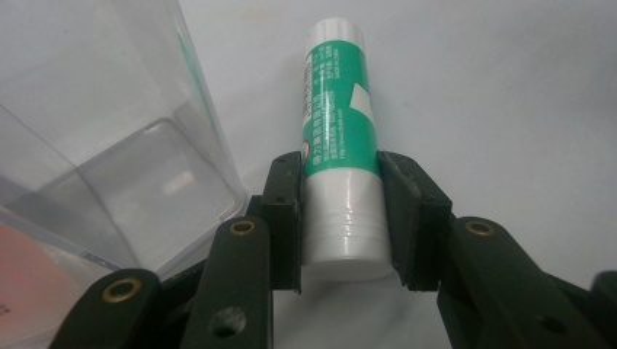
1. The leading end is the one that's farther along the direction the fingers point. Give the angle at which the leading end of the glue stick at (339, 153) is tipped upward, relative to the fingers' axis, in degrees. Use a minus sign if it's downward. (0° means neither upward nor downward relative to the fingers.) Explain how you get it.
Ends: upper (333, 18); lower (345, 281)
Axis, lower to upper (right, down, forward): x=0.01, y=-0.86, z=0.51
Fingers: x=0.00, y=-0.30, z=0.95
Result: 42
